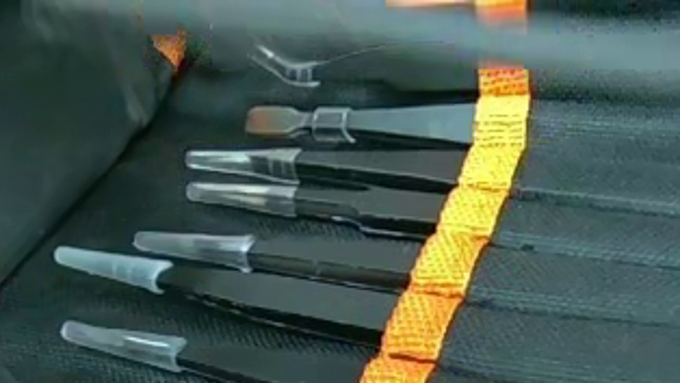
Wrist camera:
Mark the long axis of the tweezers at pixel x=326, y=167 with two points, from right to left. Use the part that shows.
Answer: x=463, y=173 and x=187, y=161
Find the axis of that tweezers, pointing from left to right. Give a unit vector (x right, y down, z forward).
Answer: x=0.92, y=0.04, z=-0.39
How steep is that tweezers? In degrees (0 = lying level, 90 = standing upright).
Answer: 2 degrees.
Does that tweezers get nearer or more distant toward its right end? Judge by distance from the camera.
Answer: Nearer.
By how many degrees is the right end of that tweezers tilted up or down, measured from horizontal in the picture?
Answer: Down by 3 degrees.
